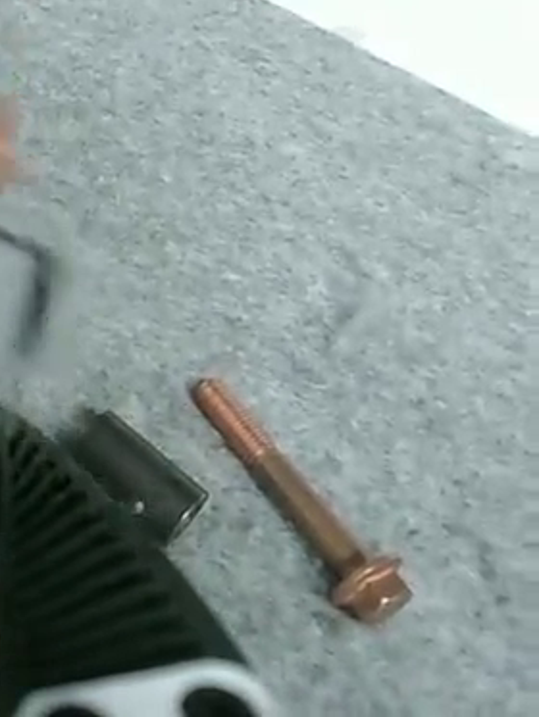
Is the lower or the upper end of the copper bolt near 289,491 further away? The upper end
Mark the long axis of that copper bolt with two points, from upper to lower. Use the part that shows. 197,382 and 393,613
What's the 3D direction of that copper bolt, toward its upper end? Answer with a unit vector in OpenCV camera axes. x=-0.60, y=-0.67, z=0.44
